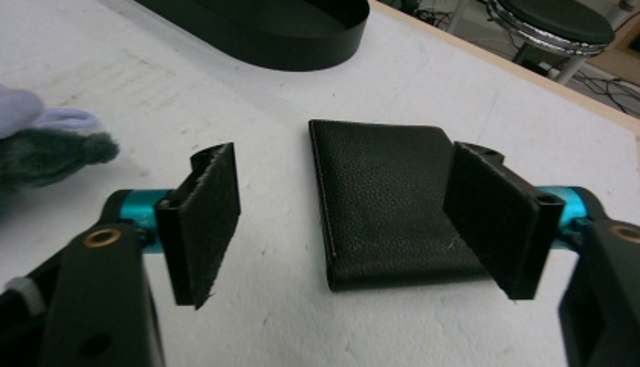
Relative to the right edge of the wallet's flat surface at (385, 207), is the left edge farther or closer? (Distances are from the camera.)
Closer.
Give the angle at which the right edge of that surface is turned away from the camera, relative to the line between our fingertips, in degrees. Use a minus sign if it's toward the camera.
8
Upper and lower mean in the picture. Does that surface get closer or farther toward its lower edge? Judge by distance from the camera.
Closer.
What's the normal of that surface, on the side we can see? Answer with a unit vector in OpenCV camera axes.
x=0.15, y=-0.63, z=-0.76
